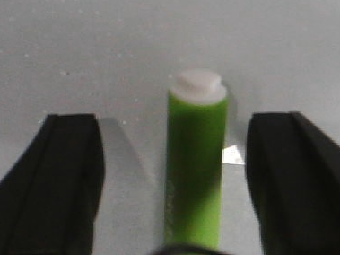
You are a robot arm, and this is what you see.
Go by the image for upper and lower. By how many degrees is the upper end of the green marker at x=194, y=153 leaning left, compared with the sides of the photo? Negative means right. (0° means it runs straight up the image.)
0
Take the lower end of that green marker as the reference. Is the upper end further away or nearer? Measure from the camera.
nearer
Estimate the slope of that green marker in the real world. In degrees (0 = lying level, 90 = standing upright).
1°
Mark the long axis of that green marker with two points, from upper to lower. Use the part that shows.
x=194, y=69 and x=193, y=246
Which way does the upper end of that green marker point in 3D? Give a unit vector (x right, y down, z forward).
(-0.01, -0.92, -0.39)
